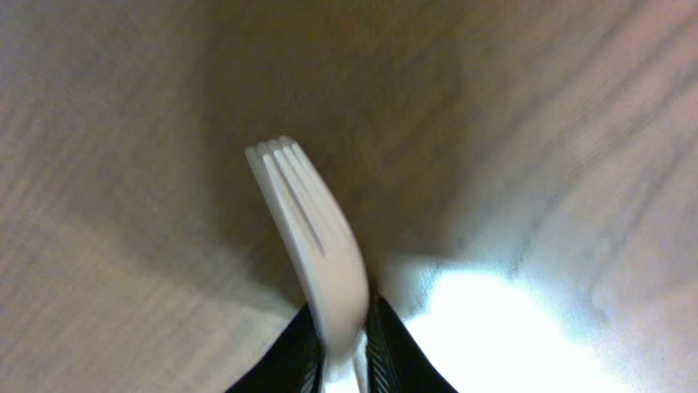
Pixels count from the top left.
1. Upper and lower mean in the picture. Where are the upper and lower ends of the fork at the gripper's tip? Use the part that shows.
x=277, y=136 and x=358, y=351
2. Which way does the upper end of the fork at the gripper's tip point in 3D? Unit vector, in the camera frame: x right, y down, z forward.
(-0.33, -0.93, -0.15)
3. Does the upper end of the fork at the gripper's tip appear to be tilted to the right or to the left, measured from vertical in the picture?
left
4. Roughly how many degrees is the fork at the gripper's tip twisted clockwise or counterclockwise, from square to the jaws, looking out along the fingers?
20° CCW
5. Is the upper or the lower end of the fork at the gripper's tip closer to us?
upper
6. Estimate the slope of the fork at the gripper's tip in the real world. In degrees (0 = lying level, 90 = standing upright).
5°
